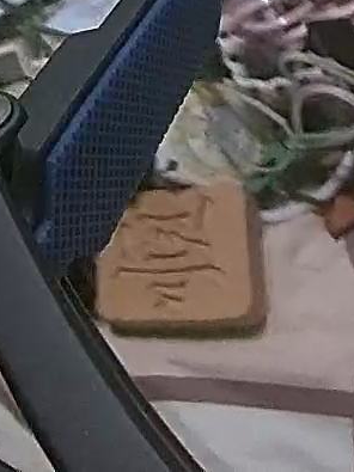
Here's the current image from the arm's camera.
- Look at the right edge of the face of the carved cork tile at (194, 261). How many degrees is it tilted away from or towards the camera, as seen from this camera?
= towards the camera by 31 deg
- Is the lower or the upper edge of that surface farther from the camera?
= the upper edge
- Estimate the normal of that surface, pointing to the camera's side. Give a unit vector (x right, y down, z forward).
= (-0.51, -0.32, -0.80)
